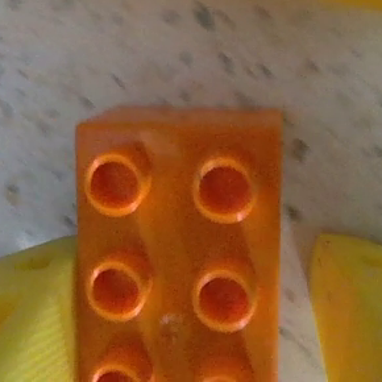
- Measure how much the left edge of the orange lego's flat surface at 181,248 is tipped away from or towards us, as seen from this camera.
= away from us by 6°
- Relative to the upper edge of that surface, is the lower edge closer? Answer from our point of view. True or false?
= false
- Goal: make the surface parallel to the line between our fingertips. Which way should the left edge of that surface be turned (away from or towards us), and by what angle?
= turn it towards us by 4°
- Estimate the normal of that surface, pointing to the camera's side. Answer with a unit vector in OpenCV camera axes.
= [-0.08, 0.28, -0.96]
